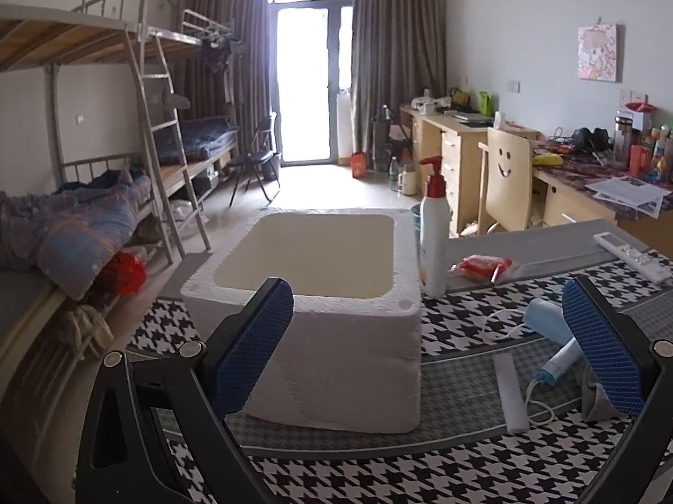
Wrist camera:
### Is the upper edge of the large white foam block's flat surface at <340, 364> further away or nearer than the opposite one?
nearer

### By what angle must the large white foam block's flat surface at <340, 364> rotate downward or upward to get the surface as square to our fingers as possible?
turn it upward by 3 deg

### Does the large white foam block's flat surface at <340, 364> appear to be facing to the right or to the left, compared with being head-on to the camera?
to the left

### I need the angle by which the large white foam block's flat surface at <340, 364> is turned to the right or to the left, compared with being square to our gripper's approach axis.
to the right by 4 deg

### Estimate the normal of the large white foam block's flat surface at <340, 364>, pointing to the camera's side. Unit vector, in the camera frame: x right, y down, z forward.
[-0.17, 0.50, -0.85]

